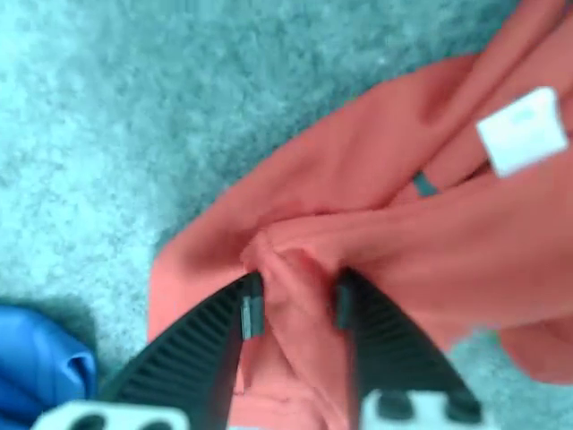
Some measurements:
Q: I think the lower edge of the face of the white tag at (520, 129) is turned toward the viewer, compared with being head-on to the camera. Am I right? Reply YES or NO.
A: NO
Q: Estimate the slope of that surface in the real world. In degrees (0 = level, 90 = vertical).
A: 6 degrees.
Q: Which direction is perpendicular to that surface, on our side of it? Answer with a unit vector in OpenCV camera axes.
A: (-0.03, 0.50, -0.86)
